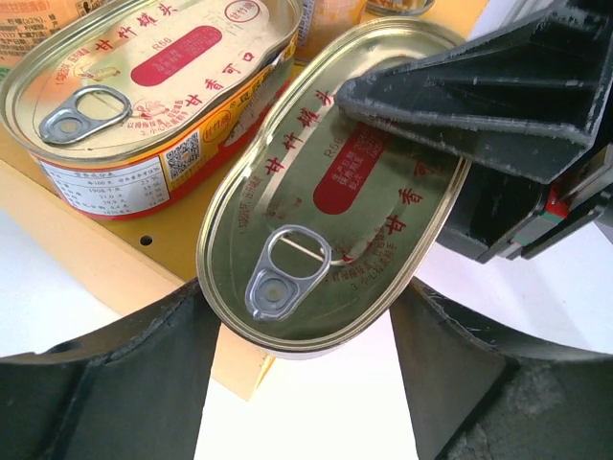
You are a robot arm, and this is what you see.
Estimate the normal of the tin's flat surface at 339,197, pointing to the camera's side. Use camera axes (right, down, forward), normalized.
[0.03, -0.36, -0.93]

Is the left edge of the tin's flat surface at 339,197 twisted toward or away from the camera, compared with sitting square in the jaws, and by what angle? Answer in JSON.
{"direction": "toward", "degrees": 2}

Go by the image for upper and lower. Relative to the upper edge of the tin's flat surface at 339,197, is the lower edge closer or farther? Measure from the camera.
Closer.

